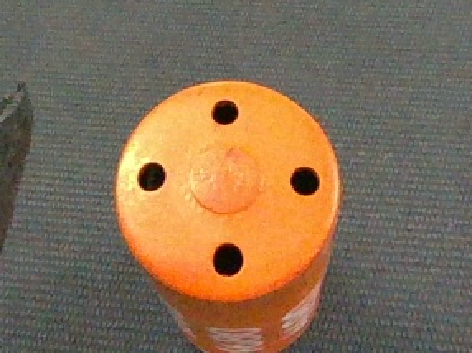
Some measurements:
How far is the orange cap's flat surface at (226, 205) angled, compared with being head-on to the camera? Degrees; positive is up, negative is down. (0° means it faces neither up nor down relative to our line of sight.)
22
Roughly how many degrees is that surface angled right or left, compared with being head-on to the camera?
left by 2°
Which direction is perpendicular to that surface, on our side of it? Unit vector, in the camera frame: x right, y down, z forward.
x=-0.02, y=-0.41, z=-0.91
